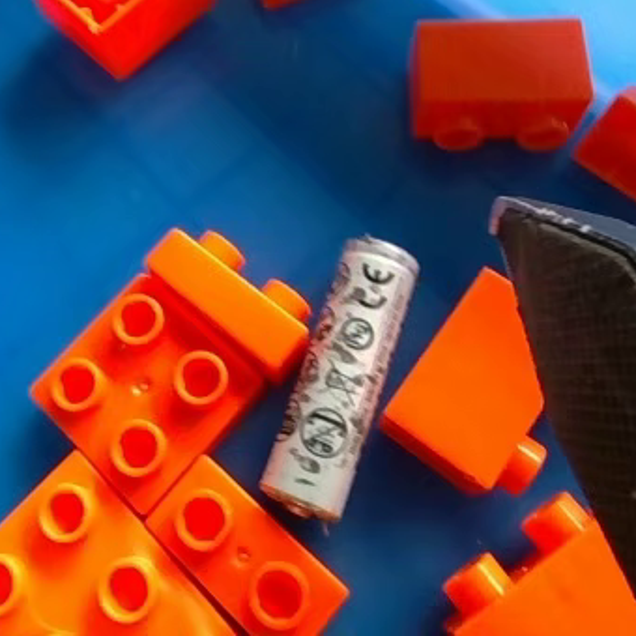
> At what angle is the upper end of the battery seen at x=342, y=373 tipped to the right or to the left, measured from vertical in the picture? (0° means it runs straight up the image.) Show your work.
Ends: upper x=383, y=240; lower x=299, y=514
Result: To the right by 17°.
